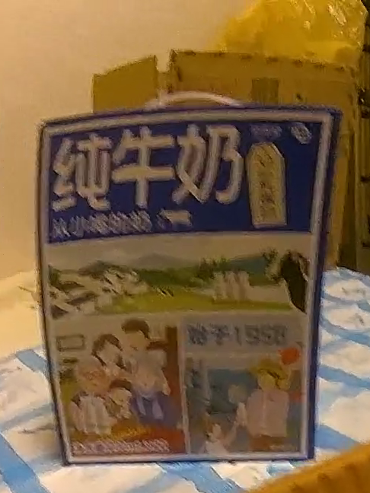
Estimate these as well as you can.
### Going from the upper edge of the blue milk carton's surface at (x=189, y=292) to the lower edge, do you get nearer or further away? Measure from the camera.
Further away.

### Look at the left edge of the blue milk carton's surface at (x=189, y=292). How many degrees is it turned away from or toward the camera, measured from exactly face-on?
11° away.

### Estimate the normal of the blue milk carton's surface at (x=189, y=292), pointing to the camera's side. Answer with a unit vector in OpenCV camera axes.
[-0.19, 0.15, -0.97]

